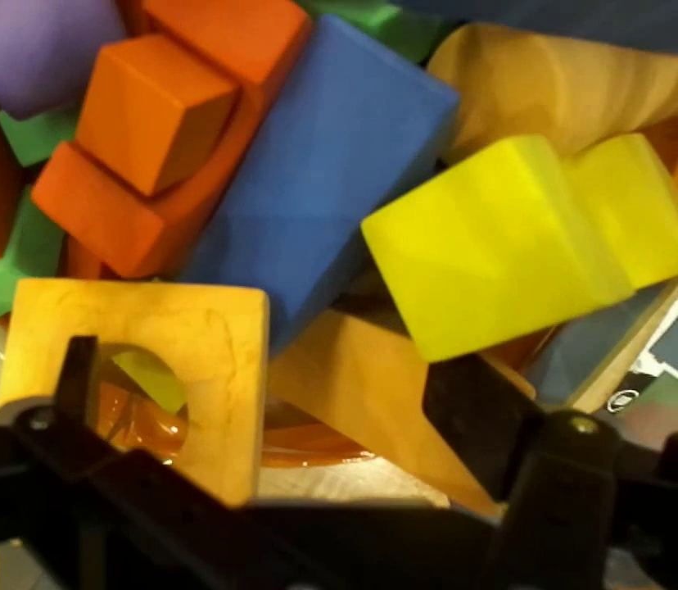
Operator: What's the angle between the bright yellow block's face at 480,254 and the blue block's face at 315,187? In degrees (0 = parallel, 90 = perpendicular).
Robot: 11°.
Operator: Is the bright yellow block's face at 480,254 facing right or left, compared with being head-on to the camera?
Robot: Left.
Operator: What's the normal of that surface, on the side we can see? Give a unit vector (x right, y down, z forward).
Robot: [-0.51, 0.22, -0.83]
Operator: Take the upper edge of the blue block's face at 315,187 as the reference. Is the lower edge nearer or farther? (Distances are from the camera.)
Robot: Farther.
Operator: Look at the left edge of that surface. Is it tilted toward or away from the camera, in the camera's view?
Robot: Away from the camera.
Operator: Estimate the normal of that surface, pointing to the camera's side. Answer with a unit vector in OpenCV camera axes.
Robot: [-0.41, 0.39, -0.83]
